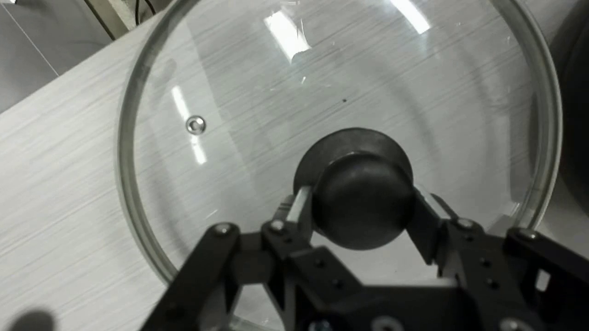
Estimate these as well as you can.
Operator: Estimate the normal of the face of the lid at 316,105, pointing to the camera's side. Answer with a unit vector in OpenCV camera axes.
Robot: [0.08, 0.29, -0.96]
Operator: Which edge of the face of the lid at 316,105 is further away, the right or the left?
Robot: Right
